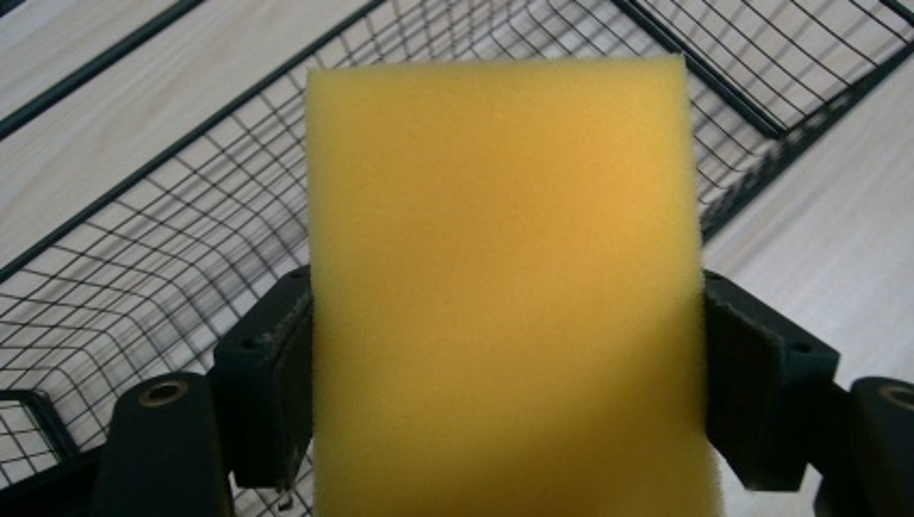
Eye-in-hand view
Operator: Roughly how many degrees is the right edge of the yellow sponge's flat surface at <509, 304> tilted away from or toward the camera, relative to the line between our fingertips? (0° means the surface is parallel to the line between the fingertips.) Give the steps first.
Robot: Normal (right, down, forward): [0.01, -0.03, -1.00]
Line between the fingertips: [1.00, 0.00, 0.00]
Result: 0°.
